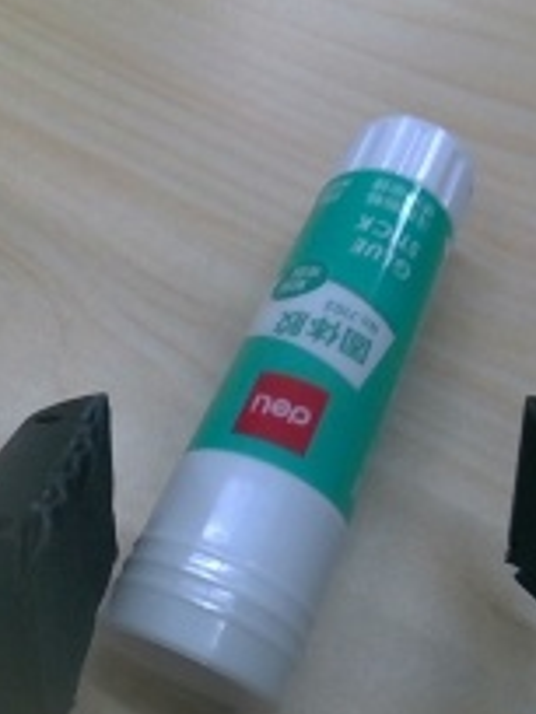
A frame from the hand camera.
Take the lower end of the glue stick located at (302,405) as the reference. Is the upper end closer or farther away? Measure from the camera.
Farther away
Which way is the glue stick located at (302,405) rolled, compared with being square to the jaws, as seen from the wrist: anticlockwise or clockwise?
Clockwise
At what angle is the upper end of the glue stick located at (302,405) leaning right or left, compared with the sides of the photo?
Right by 23 deg
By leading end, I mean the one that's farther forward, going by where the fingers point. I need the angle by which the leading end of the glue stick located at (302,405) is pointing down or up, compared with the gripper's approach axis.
Up by 44 deg
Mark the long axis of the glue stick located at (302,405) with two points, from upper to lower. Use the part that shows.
(422,120) and (184,684)
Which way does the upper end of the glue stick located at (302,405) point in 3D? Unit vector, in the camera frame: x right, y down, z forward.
[0.36, -0.79, 0.50]
